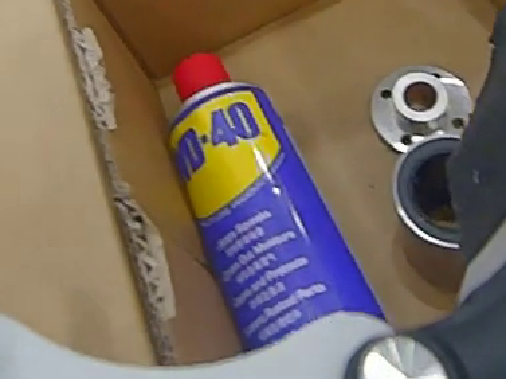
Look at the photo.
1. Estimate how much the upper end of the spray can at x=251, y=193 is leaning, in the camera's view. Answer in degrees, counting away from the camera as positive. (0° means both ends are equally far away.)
25
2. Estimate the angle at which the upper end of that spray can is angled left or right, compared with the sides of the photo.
left by 24°
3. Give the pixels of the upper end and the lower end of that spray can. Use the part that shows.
x=190, y=56 and x=320, y=350
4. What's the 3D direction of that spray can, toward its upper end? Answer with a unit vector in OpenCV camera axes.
(-0.39, -0.83, 0.40)
